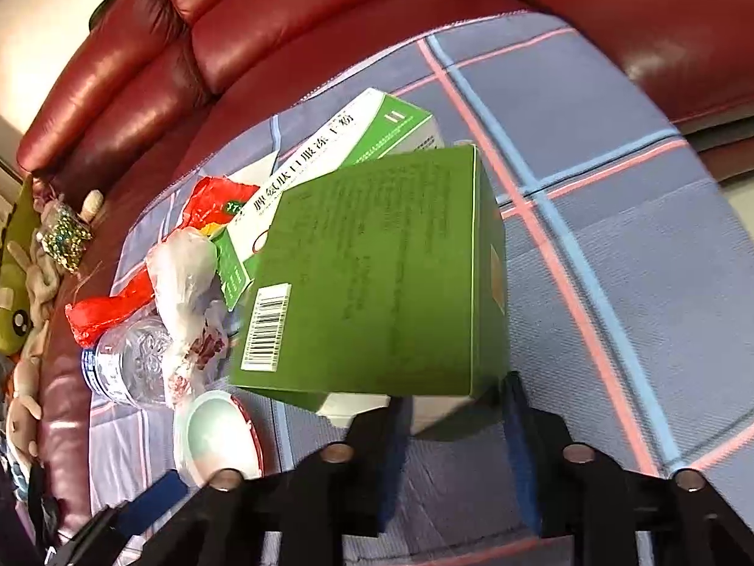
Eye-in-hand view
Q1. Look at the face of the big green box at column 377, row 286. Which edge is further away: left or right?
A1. left

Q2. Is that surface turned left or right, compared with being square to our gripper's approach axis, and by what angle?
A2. 17 degrees left

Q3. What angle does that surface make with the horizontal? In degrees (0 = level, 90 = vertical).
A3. 4 degrees

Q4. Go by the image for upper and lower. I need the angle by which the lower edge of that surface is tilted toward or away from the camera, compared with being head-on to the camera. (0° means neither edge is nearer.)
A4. 26 degrees toward

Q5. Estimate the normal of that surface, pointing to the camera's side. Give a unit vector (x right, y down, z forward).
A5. x=-0.41, y=-0.40, z=-0.82

